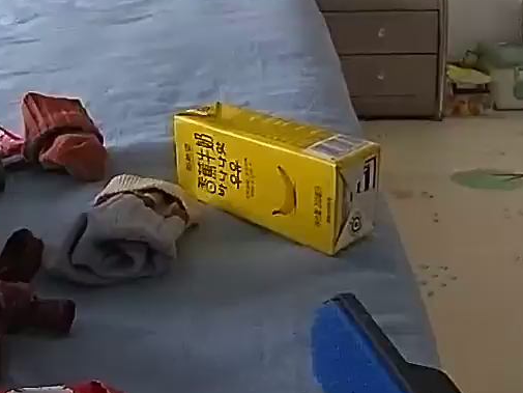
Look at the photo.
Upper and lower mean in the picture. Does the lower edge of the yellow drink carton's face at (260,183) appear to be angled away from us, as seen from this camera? Yes.
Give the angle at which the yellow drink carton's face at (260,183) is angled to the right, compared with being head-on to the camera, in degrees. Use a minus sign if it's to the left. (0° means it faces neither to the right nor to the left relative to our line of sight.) -47
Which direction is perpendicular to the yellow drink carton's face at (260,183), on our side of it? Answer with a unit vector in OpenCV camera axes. [-0.70, 0.30, -0.64]
